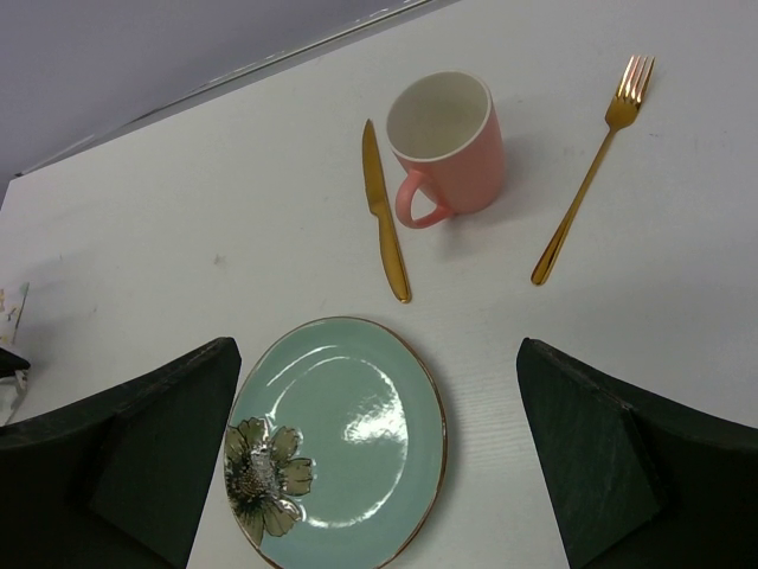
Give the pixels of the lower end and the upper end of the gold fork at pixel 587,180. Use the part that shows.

535,284 and 649,57

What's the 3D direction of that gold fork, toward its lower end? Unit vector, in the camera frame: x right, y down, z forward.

(-0.48, 0.87, -0.12)

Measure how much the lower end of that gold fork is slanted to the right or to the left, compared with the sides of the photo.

27° to the left.

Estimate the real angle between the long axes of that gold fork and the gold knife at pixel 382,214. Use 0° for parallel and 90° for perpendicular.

43°.

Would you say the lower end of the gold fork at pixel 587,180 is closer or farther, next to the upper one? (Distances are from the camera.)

Closer.

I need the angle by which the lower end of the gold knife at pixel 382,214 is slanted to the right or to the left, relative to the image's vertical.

12° to the right.

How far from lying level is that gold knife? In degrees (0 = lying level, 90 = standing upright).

0°.

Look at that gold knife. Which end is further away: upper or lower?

The upper end.

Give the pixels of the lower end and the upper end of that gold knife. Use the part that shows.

401,303 and 362,121

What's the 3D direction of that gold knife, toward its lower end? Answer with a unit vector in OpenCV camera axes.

(0.17, 0.88, -0.45)

